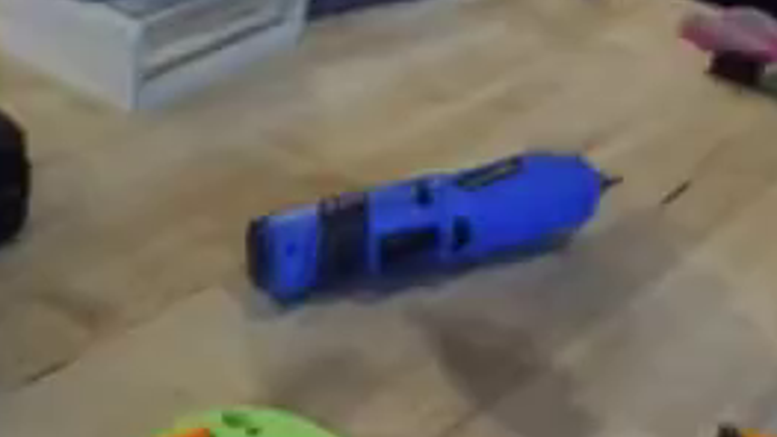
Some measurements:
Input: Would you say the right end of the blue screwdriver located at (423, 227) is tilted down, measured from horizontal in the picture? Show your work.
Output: Ends: right (613, 185); left (248, 265)
Result: no
